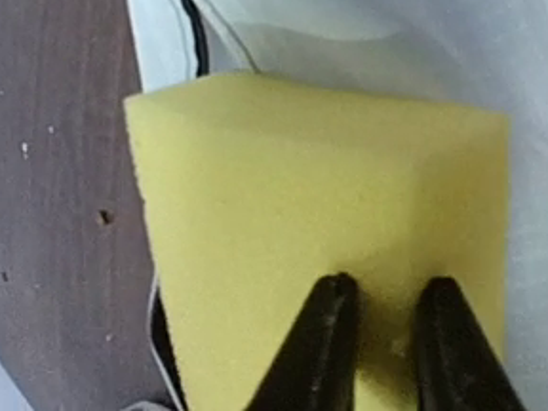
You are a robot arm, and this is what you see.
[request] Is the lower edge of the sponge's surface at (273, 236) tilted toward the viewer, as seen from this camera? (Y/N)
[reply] N
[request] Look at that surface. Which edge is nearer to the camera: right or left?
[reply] Right.
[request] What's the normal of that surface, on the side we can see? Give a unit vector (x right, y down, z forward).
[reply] (-0.71, 0.33, -0.62)
